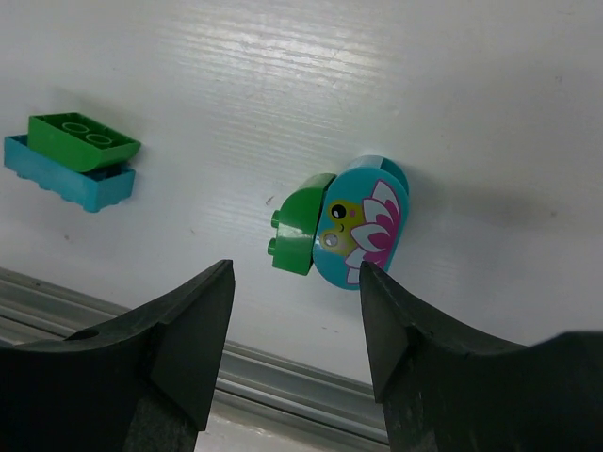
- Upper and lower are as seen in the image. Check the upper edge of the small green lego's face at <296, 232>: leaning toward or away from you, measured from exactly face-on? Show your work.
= Normal (right, down, forward): x=-0.28, y=0.34, z=-0.90
Result: toward me
